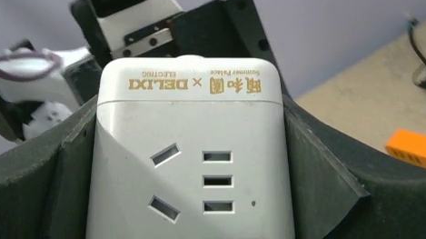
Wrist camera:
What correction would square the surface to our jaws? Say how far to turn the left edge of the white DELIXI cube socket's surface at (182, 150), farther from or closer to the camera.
turn it 2° farther from the camera

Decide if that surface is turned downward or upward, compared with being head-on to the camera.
up

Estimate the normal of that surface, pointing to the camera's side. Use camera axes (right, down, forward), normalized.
(0.07, -0.22, -0.97)

